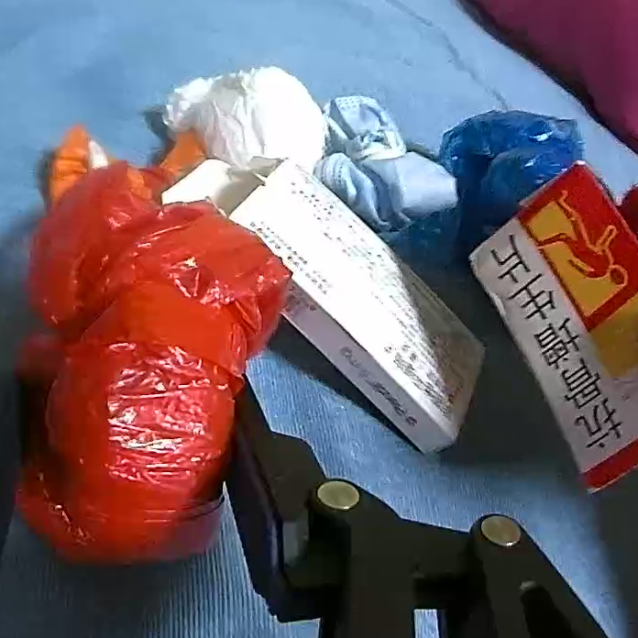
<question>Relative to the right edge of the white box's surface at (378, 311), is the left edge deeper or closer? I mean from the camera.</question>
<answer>Closer</answer>
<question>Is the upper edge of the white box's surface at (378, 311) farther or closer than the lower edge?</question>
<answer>Farther</answer>
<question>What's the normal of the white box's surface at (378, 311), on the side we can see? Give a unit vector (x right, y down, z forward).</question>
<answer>(0.58, -0.36, -0.73)</answer>
